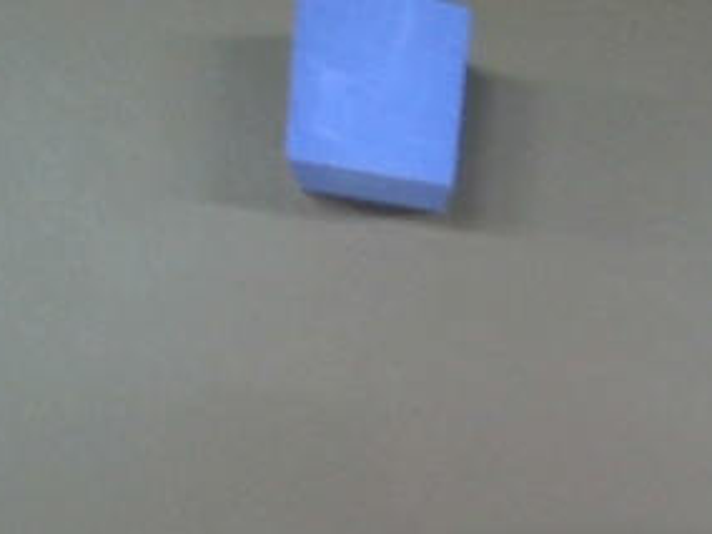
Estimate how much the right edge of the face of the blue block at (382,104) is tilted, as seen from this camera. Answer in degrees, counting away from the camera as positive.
0
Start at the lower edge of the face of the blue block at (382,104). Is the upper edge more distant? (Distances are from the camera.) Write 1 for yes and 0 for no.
1
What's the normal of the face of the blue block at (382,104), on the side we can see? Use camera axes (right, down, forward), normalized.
(-0.03, -0.08, -1.00)
